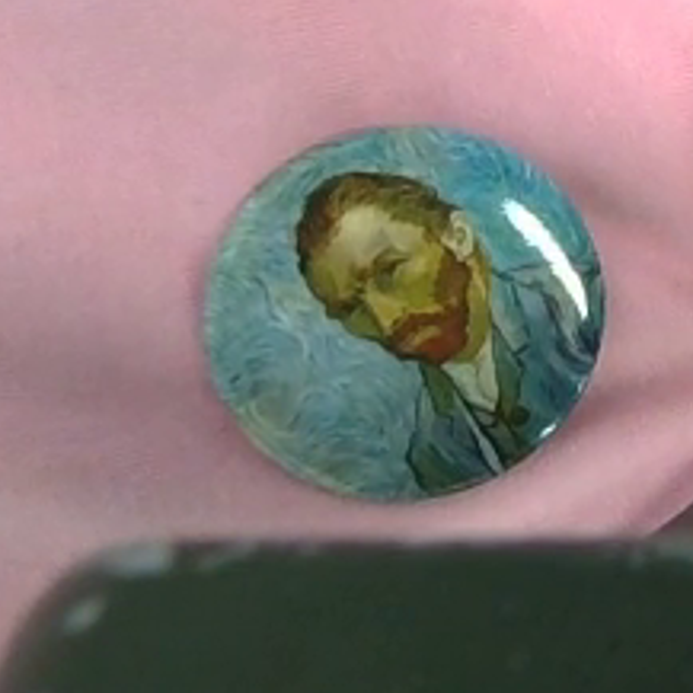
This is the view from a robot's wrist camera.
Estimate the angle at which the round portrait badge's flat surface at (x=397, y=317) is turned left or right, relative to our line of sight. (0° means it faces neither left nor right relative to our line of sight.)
0°
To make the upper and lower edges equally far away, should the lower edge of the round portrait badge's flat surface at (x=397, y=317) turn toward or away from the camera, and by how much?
turn it toward the camera by 5°
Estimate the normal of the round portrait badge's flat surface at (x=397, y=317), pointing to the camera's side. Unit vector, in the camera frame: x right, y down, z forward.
x=-0.03, y=0.11, z=-0.99
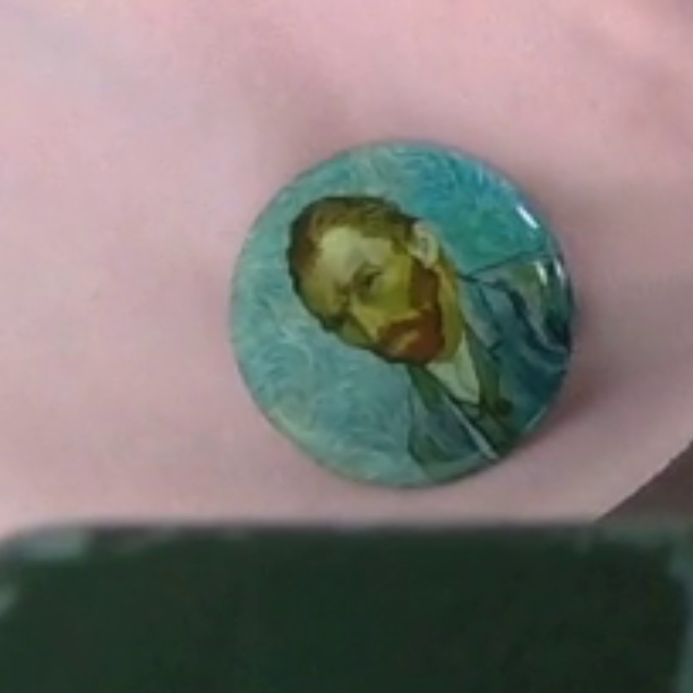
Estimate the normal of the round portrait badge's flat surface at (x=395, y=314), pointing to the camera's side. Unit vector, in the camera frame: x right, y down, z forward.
x=-0.38, y=0.14, z=-0.91
